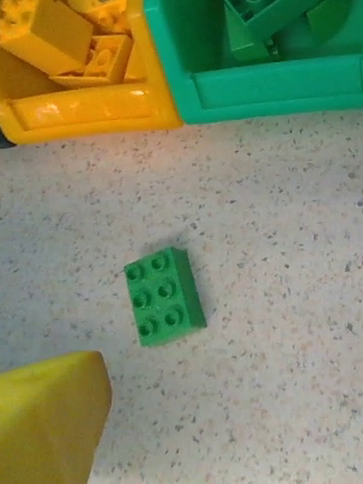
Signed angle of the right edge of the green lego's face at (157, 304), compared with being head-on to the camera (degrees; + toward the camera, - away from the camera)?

31

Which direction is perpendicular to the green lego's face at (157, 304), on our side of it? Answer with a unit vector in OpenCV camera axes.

[-0.47, -0.13, -0.87]

